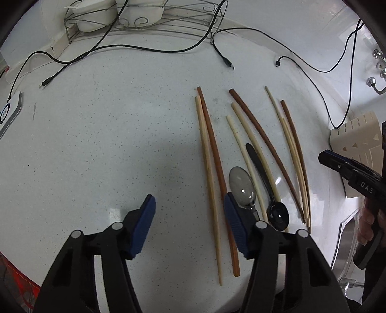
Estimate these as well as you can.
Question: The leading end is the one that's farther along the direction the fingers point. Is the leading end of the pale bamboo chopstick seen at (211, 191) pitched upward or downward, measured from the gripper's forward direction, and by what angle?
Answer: Up by 65°

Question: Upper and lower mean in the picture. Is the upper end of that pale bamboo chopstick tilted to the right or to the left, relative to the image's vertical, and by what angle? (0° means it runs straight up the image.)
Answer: Left by 7°

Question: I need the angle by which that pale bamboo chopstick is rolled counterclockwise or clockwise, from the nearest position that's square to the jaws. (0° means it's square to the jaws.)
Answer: CCW by 8°

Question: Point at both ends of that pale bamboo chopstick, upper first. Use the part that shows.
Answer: (197, 95) and (220, 285)

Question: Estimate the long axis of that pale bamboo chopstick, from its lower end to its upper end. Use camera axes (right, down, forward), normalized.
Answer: [-0.12, -0.97, 0.19]

